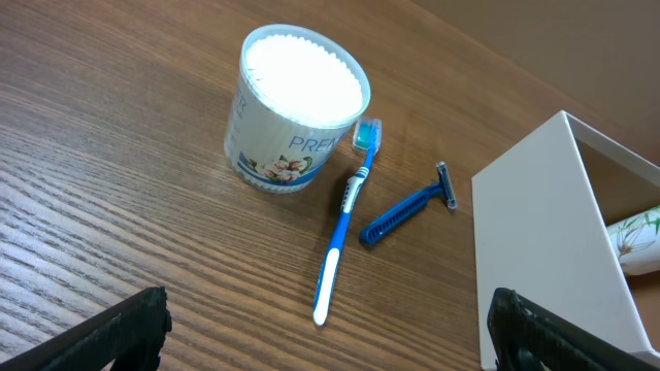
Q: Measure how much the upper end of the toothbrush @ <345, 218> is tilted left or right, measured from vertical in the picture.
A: right by 17 degrees
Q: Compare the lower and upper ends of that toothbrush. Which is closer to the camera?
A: lower
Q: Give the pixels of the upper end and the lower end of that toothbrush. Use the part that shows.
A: <376, 118> and <312, 323>
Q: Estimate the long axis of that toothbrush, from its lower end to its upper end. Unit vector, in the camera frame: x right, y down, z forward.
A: (0.27, -0.73, 0.62)
